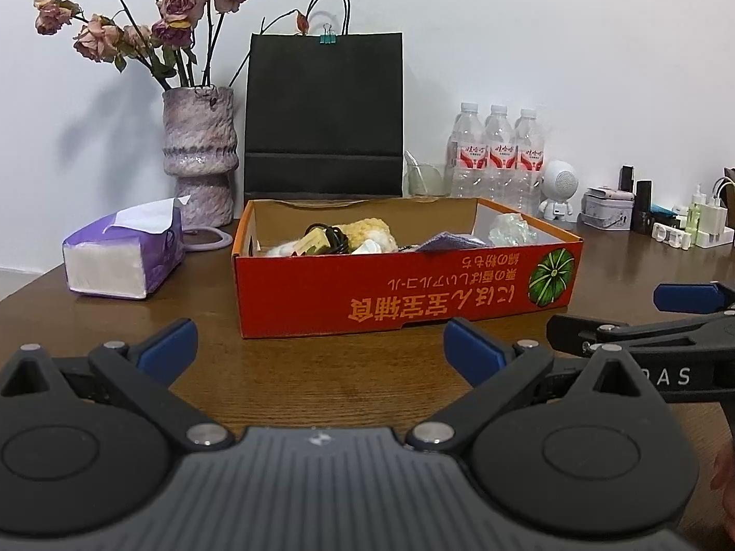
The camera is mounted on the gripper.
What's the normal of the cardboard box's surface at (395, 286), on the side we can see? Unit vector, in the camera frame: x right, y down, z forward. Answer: x=0.23, y=0.41, z=-0.88
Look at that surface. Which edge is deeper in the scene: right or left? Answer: The right edge.
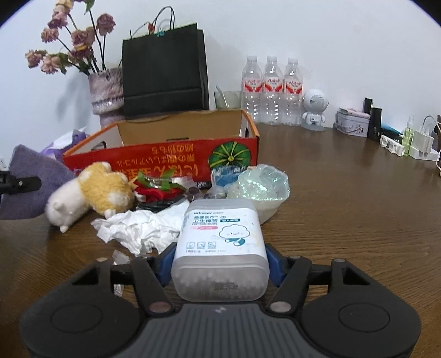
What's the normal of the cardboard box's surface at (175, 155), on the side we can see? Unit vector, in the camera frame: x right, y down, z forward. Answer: x=-0.01, y=0.50, z=-0.87
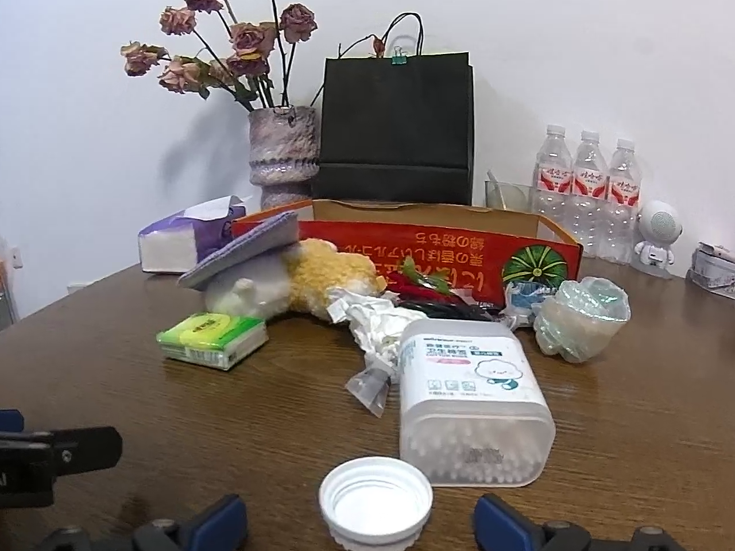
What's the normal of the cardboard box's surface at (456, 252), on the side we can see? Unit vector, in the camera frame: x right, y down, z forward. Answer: x=-0.22, y=0.28, z=-0.93
